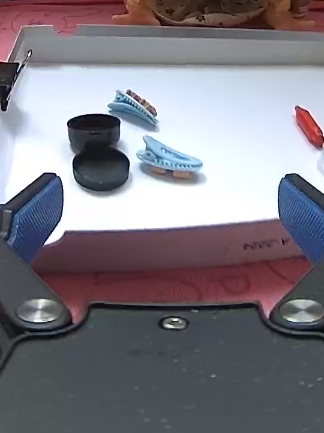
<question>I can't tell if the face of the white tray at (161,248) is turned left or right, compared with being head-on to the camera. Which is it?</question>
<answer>right</answer>
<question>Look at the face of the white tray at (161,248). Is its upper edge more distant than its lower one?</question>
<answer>no</answer>
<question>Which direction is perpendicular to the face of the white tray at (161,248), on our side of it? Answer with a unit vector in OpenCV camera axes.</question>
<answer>(0.13, 0.74, -0.65)</answer>
